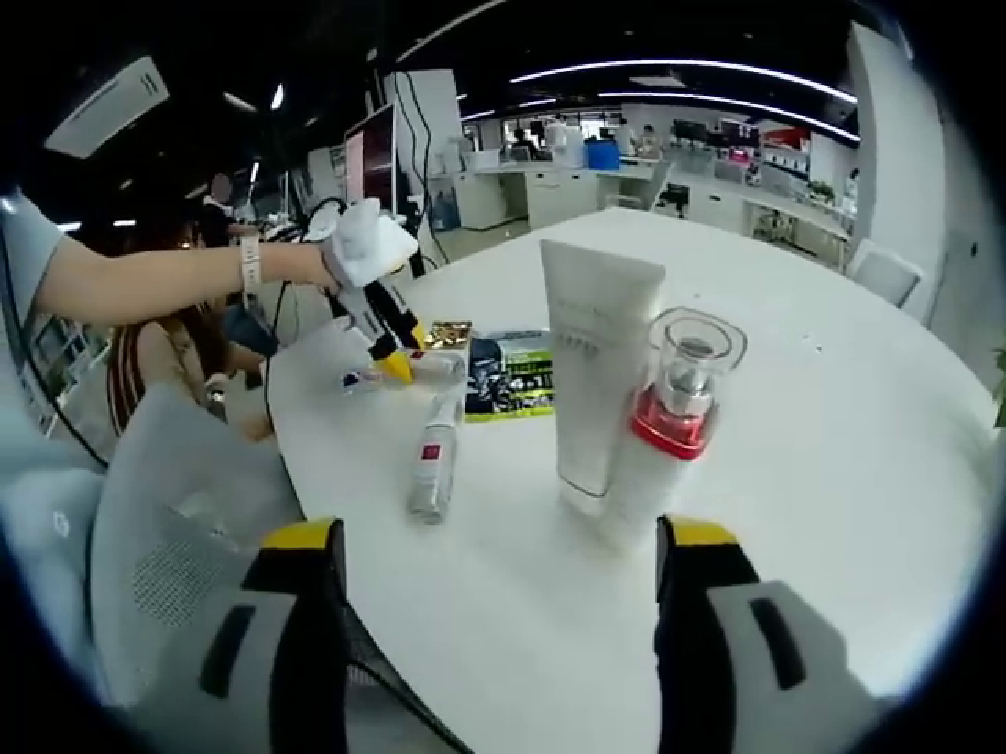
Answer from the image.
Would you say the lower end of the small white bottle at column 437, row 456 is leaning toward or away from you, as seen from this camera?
toward me

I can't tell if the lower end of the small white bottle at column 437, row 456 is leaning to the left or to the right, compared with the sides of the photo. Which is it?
to the left

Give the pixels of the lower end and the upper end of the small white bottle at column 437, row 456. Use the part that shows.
column 425, row 522 and column 450, row 390

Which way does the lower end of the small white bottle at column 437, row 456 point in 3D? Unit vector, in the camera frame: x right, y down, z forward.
x=-0.02, y=0.61, z=-0.79

